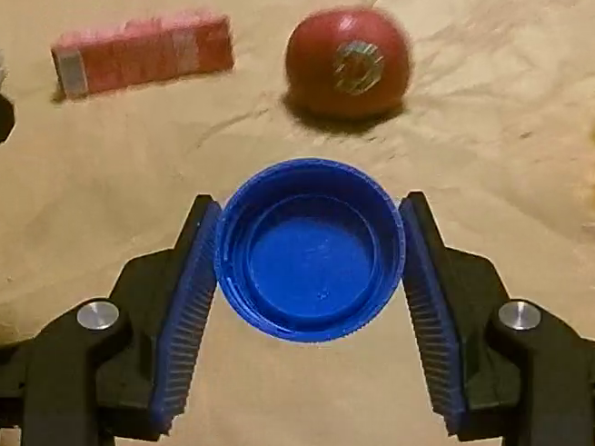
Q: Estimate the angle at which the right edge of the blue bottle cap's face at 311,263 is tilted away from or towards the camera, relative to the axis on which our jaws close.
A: Towards by 3 deg
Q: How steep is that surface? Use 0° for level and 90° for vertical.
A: 27 deg
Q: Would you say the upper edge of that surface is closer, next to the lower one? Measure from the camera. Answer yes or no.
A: No
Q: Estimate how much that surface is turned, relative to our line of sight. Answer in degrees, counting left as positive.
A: 3
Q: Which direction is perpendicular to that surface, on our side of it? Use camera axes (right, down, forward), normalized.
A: [-0.07, -0.23, -0.97]
